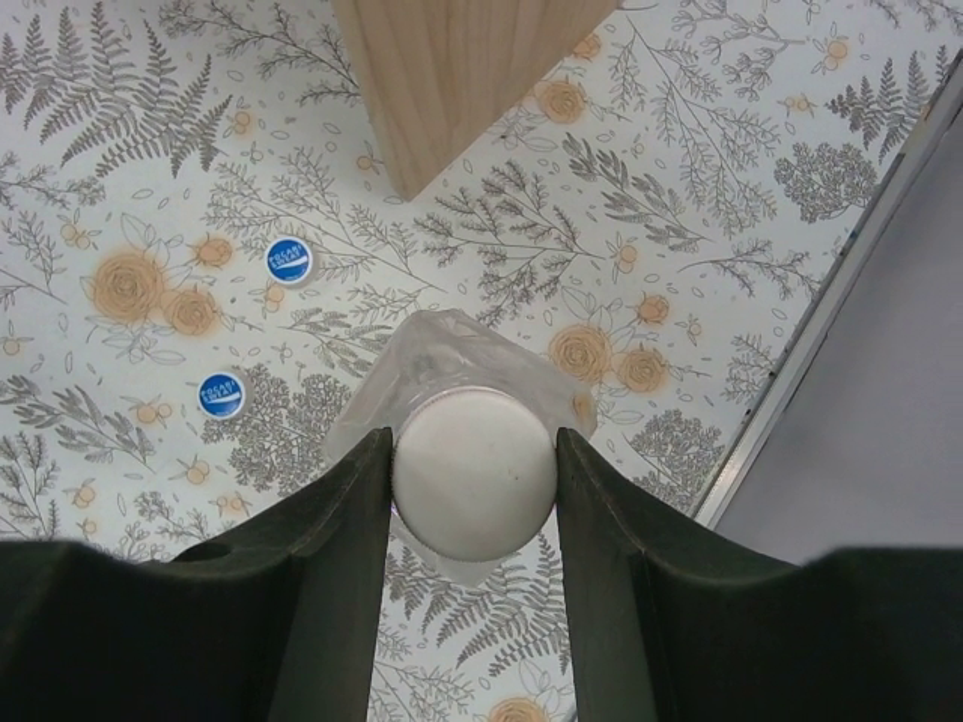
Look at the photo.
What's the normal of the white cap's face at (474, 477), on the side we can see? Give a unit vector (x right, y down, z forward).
x=0.08, y=-0.05, z=-1.00
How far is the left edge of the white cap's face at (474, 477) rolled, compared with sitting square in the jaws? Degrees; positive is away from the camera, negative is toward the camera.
-5
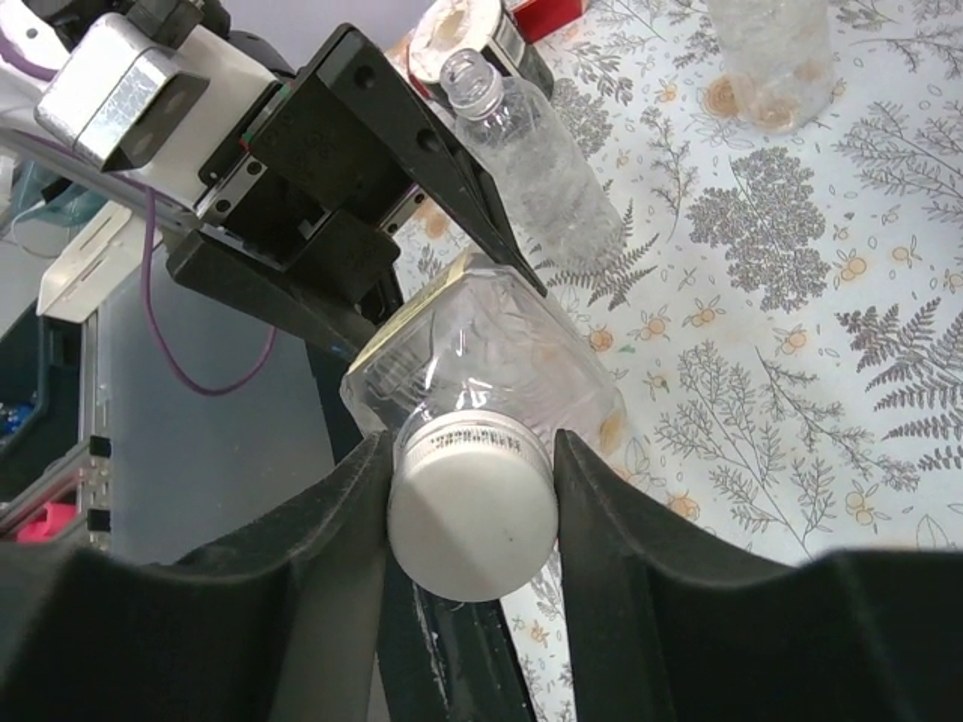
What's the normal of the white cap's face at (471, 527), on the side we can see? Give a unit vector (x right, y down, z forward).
x=0.05, y=0.27, z=-0.96
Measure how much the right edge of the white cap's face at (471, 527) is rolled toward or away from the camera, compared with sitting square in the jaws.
3° away
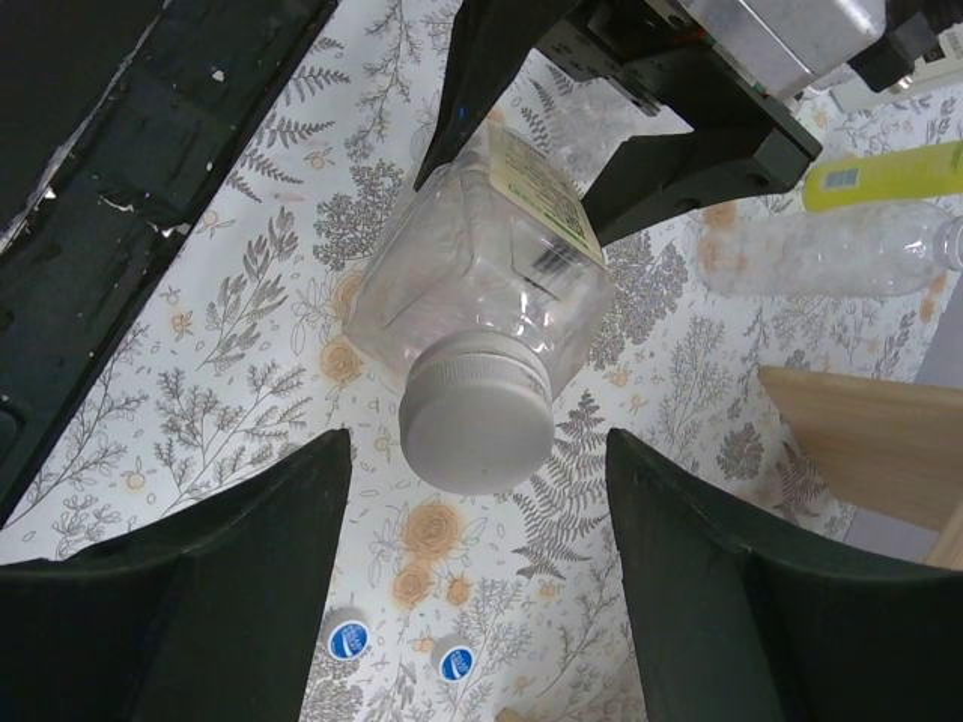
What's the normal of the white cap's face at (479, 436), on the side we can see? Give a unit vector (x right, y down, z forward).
x=0.10, y=0.51, z=-0.85
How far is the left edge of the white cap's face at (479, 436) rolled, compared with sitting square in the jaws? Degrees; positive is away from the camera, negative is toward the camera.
-6
